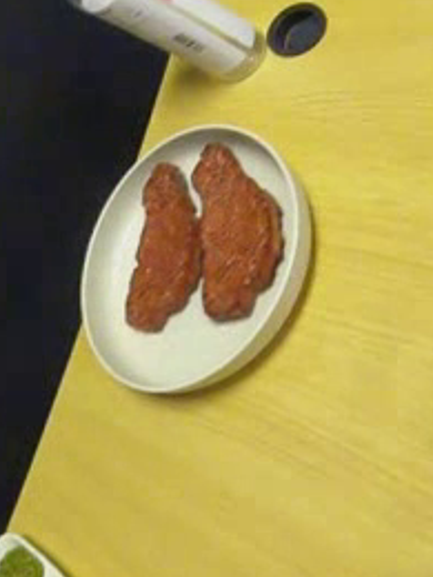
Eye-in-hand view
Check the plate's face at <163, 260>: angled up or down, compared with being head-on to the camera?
Up.
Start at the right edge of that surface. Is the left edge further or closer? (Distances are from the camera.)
Further.
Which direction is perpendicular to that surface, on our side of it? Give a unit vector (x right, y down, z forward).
[-0.66, -0.24, -0.71]
